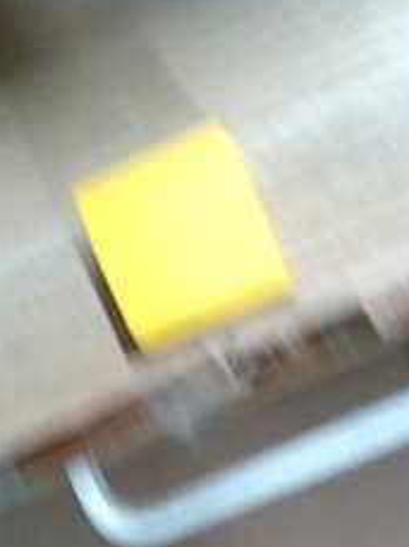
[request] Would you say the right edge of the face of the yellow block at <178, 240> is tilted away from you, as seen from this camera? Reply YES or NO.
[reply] NO
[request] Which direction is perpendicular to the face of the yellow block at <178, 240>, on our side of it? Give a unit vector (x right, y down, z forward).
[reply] x=-0.12, y=-0.06, z=-0.99
